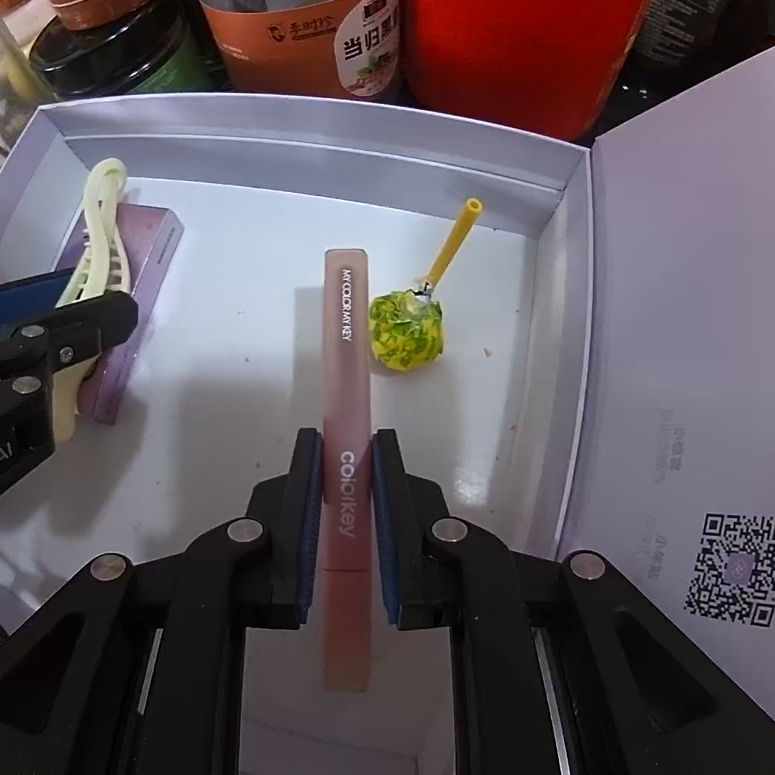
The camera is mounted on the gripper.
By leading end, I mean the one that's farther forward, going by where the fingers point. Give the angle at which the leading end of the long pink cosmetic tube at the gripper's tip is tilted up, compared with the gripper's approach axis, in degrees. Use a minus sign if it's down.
60
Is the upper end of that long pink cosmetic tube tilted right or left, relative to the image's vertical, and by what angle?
0 deg
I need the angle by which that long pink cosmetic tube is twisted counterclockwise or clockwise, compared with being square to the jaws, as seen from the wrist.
0 deg
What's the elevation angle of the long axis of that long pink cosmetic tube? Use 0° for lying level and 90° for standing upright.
2 deg
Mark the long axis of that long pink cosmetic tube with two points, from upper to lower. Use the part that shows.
(346, 249) and (348, 691)
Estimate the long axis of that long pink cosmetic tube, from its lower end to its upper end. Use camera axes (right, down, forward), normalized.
[-0.02, -0.99, 0.13]
